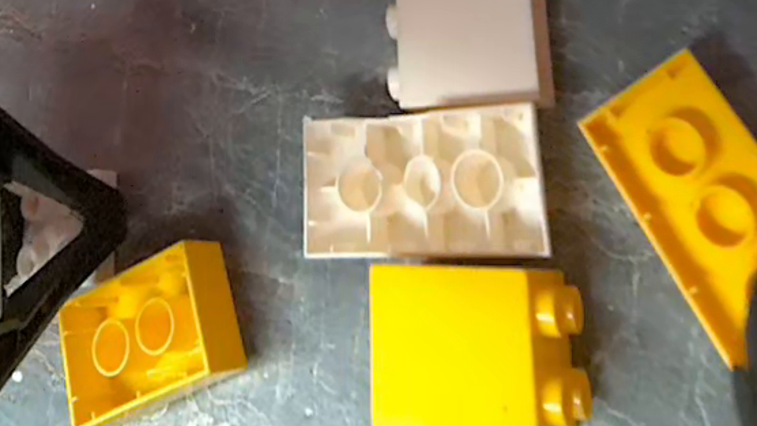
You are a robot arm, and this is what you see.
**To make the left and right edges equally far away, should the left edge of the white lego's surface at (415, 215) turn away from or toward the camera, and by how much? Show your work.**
Normal (right, down, forward): (-0.43, -0.06, -0.90)
Result: Turn it toward the camera by 23 degrees

